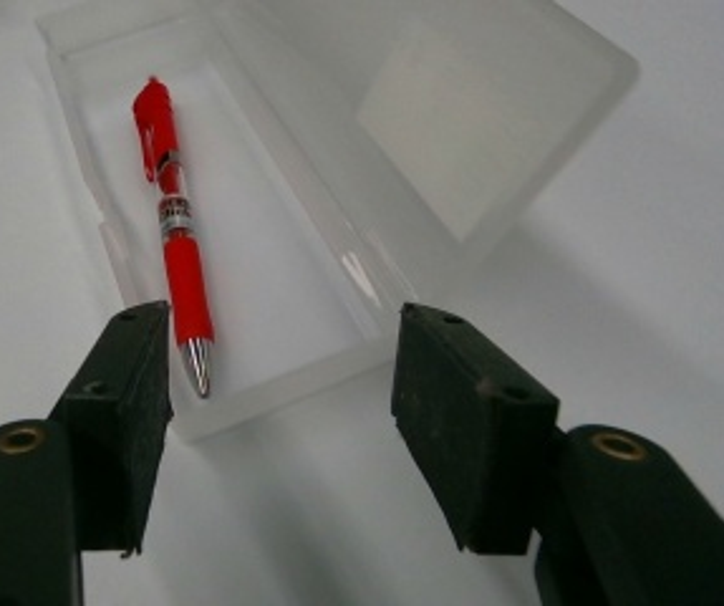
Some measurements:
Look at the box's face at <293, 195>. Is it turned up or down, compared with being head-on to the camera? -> up
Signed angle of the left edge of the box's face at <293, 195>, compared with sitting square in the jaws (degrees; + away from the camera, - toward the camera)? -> 8
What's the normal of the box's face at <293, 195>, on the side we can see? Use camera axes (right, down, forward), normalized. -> x=0.08, y=-0.53, z=-0.85
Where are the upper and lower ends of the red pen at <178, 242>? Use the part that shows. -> <149, 77> and <206, 397>
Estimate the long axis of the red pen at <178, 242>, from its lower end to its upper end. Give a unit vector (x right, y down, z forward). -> x=-0.30, y=-0.84, z=0.45
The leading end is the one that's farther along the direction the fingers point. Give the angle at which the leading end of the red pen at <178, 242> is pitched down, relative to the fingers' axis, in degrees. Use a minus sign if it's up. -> -41
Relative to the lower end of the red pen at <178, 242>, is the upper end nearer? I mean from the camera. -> no
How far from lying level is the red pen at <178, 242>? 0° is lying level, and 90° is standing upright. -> 2 degrees
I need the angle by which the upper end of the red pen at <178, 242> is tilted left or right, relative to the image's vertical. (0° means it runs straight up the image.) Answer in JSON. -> {"direction": "left", "degrees": 10}
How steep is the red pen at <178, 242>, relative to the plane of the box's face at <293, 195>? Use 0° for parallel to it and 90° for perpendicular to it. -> 2 degrees
